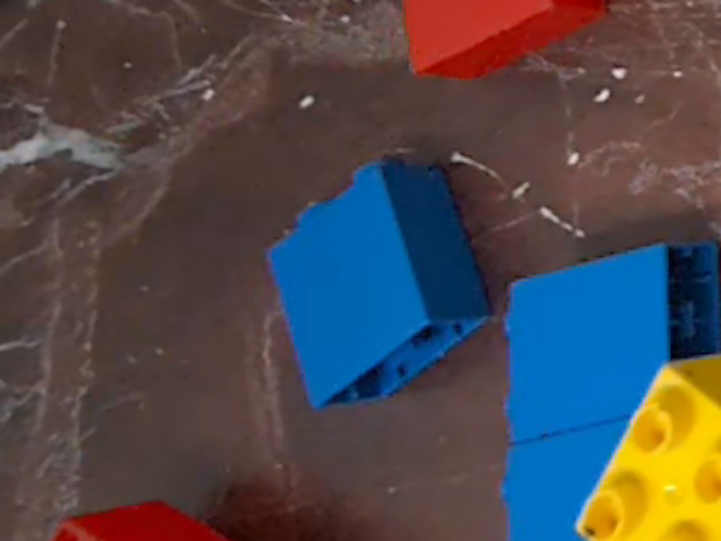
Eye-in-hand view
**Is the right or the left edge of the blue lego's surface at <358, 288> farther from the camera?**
left

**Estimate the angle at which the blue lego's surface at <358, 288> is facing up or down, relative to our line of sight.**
up by 2°

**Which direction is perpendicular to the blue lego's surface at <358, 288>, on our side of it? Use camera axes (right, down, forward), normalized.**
x=-0.78, y=-0.03, z=-0.63

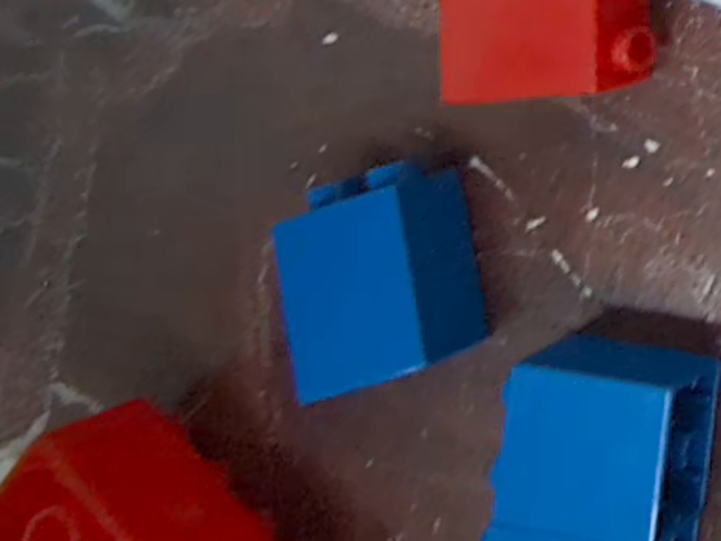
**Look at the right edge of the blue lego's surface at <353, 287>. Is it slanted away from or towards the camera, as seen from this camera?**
towards

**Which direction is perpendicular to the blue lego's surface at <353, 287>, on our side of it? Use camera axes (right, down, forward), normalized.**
x=-0.74, y=0.20, z=-0.64

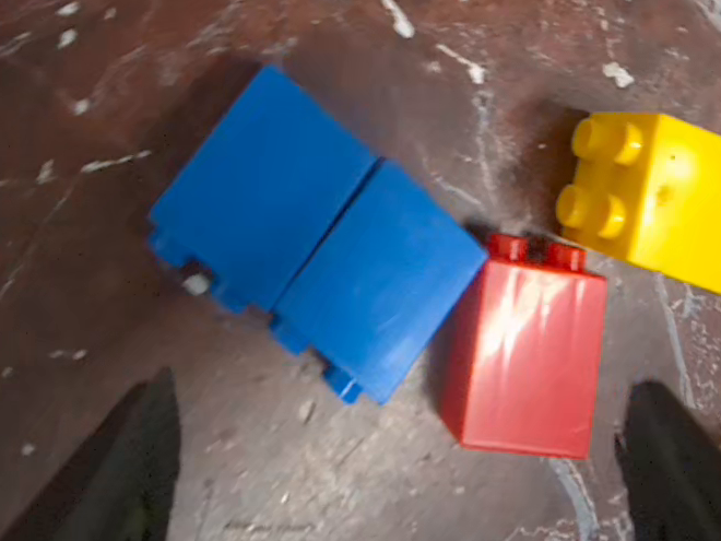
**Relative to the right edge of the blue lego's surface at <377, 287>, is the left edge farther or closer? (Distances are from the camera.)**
closer

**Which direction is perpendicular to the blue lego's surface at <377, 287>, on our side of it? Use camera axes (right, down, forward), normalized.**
x=0.20, y=0.19, z=-0.96

